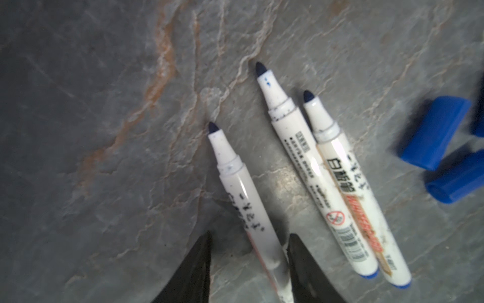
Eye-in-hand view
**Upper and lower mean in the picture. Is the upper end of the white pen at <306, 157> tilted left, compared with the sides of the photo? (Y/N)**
Y

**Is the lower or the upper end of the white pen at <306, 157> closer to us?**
Upper

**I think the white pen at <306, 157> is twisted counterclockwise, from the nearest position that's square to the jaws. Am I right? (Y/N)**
Y

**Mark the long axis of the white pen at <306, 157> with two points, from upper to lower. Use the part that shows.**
<257, 62> and <370, 278>

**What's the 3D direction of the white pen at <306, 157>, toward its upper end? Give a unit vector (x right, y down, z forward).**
(-0.53, -0.82, -0.21)

